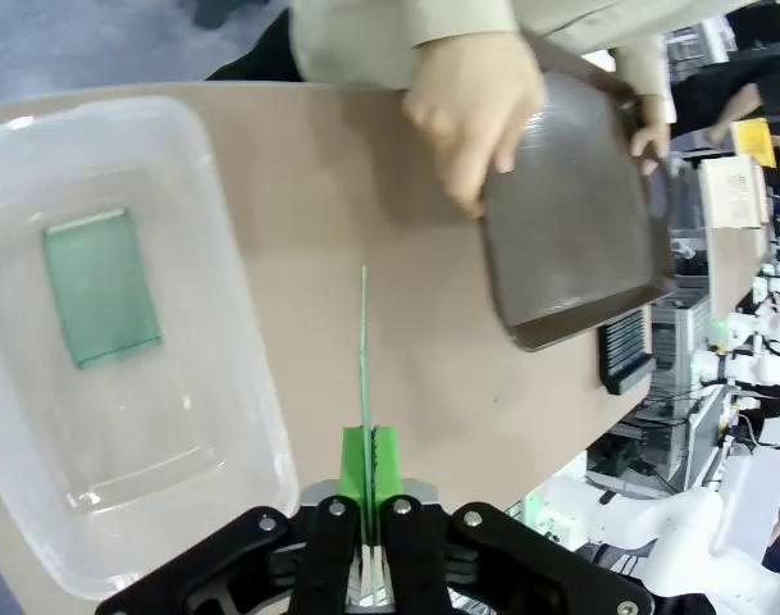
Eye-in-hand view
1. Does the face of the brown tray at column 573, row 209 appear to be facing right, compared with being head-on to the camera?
Yep
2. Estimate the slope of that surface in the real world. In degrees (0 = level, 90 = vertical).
5 degrees
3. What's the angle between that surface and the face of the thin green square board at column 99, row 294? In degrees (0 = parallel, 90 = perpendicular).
4 degrees
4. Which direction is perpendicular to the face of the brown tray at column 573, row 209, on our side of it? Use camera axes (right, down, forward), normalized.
[0.55, -0.03, -0.83]
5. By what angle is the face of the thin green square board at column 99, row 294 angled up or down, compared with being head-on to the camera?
0 degrees
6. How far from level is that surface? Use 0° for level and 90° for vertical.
1 degree
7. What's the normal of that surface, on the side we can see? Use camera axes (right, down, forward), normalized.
[0.59, 0.03, -0.81]
